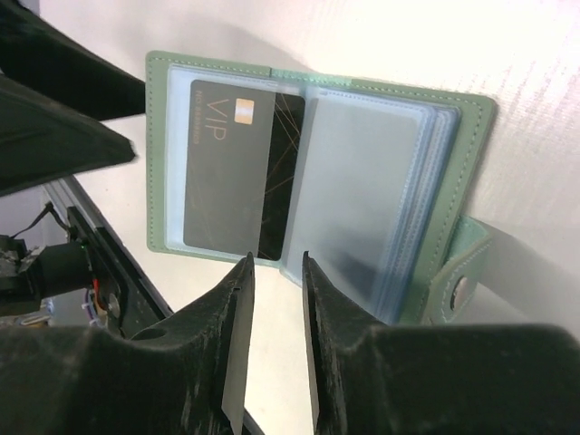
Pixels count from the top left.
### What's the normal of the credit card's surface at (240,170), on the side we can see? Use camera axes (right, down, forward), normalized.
(-0.11, 0.34, -0.94)

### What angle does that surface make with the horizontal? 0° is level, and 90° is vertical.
40°

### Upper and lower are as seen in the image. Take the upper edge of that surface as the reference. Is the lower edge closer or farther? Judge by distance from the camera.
farther

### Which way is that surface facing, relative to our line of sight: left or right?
left

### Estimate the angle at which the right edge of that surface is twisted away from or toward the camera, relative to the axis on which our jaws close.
toward by 6°

